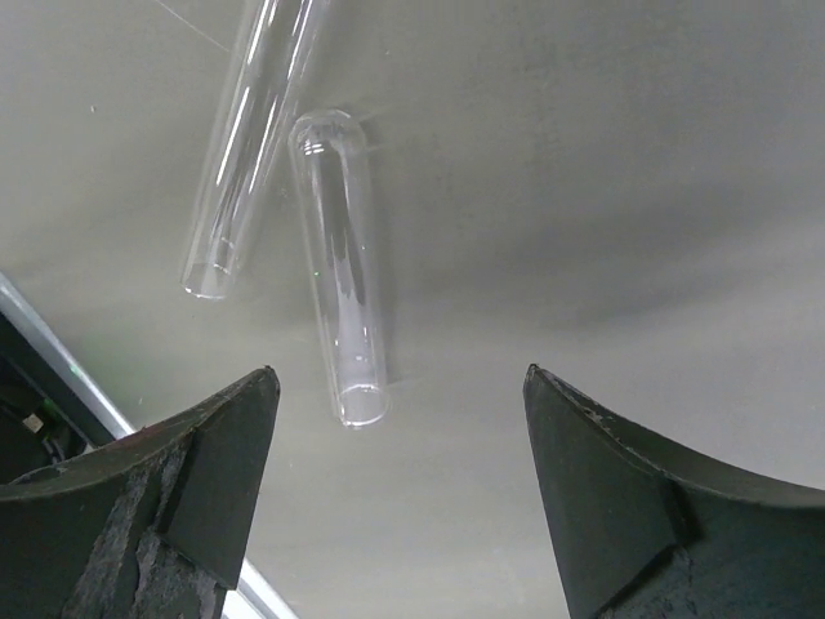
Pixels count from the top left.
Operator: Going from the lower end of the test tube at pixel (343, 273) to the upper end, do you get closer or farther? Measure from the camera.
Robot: closer
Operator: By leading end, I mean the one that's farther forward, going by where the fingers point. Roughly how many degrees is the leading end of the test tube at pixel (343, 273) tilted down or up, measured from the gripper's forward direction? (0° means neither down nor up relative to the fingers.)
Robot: up by 74 deg
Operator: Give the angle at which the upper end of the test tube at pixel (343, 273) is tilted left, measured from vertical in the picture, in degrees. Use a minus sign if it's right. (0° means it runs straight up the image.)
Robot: 6
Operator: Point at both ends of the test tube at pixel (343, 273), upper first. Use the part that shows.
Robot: (326, 110) and (359, 427)
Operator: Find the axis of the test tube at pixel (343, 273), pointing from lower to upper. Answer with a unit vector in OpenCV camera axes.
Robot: x=-0.02, y=-0.83, z=-0.56
